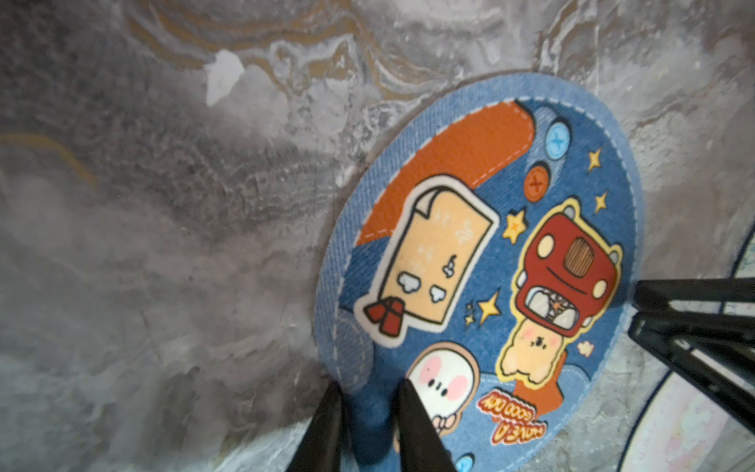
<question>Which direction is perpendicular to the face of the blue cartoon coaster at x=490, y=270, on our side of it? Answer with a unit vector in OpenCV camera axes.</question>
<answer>x=0.36, y=0.23, z=-0.90</answer>
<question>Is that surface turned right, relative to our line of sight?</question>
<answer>Yes.</answer>
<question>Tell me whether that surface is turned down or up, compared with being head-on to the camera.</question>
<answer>Down.</answer>
